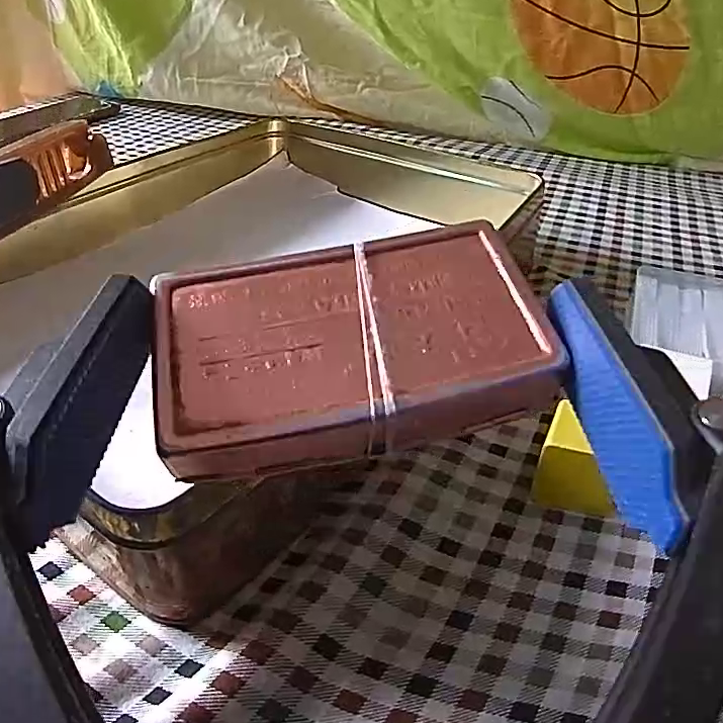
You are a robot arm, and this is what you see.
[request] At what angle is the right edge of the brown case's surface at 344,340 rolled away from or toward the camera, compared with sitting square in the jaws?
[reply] Toward by 1 degree
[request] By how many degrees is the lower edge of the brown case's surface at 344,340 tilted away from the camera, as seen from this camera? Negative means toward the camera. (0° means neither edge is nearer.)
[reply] -36
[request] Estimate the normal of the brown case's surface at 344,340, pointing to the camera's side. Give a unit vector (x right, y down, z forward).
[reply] x=0.00, y=-0.56, z=-0.83
